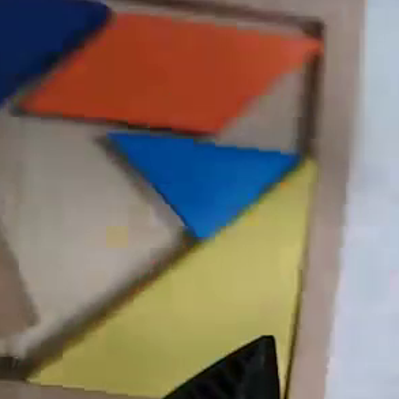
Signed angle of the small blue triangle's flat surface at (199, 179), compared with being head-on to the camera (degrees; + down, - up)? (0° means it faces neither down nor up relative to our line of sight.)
0
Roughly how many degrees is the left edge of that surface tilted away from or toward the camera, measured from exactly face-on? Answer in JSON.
{"direction": "away", "degrees": 5}
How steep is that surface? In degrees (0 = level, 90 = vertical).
5°
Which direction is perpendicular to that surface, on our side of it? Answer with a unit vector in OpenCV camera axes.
x=-0.08, y=0.03, z=-1.00
